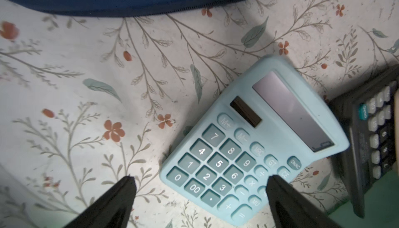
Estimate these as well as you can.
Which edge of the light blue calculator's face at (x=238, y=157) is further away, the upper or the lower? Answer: Lower.
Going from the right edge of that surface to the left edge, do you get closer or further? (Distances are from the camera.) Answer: Closer.
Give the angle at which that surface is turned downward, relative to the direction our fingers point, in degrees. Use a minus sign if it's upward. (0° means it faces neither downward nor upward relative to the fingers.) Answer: -11
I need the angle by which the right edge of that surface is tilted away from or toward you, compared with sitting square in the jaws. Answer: Away by 4°.
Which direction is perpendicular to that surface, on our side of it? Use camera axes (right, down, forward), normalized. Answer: x=0.08, y=0.34, z=-0.94
